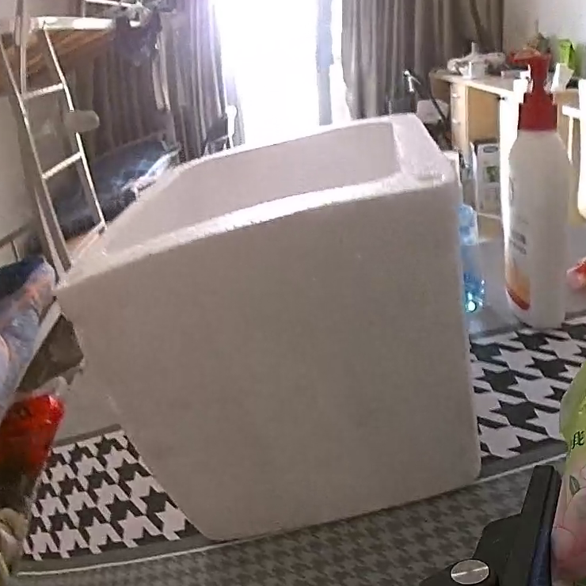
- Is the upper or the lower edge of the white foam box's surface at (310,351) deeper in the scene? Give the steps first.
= Normal (right, down, forward): (-0.08, 0.47, -0.88)
Result: the lower edge
